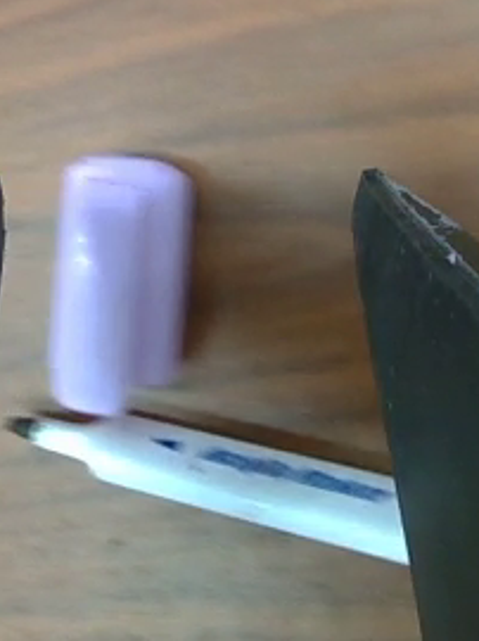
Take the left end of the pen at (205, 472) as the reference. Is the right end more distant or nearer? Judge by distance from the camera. Nearer.
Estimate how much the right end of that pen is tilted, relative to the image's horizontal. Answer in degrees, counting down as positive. 15
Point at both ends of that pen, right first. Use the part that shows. (411, 527) and (8, 419)
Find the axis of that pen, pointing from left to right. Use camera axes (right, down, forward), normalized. [0.95, 0.19, -0.23]
